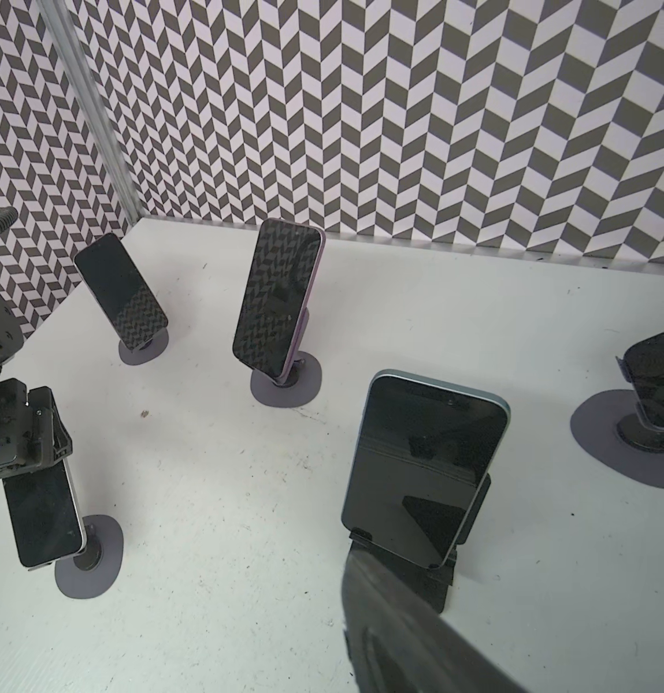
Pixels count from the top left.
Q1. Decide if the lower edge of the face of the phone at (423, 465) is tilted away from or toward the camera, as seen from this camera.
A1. away from the camera

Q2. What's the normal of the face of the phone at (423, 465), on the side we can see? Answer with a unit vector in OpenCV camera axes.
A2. [-0.27, 0.46, -0.85]

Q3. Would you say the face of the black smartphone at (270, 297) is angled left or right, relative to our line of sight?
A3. left

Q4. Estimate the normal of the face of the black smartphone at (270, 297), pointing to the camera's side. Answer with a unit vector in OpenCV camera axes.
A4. [-0.49, 0.16, -0.86]

